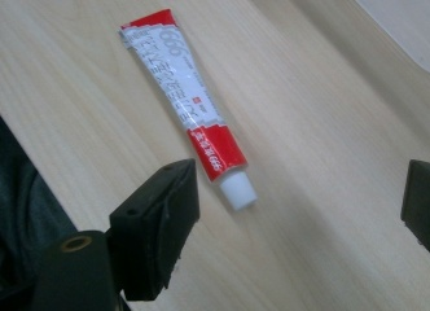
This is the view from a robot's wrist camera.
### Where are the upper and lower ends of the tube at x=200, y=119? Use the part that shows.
x=144, y=17 and x=247, y=206

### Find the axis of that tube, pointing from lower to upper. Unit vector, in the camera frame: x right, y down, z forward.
(-0.45, -0.84, 0.28)

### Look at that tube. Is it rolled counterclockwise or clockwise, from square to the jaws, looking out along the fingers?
Counterclockwise.

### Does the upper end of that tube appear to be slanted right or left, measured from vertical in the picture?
Left.

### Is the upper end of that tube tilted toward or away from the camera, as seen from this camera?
Away.

